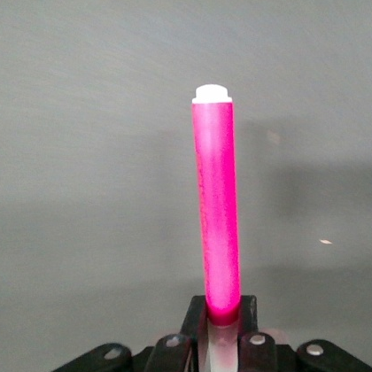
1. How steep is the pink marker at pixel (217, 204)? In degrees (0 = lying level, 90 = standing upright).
2 degrees
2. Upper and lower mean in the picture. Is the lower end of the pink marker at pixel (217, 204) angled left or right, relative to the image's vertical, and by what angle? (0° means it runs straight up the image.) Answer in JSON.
{"direction": "right", "degrees": 3}
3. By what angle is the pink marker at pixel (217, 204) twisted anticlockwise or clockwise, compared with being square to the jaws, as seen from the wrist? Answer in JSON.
{"direction": "anticlockwise", "degrees": 1}
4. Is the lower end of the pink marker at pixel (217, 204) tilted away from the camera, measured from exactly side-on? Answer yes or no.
yes
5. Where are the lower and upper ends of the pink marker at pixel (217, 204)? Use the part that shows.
(224, 325) and (211, 84)
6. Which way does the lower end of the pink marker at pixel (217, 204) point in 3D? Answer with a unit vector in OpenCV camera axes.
x=0.07, y=0.98, z=0.20
